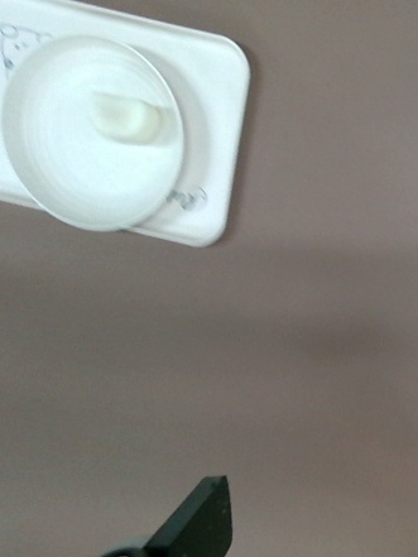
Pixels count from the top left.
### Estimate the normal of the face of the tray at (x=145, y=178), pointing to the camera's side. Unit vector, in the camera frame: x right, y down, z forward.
(-0.41, 0.13, -0.90)

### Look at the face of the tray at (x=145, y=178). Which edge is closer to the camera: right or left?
right

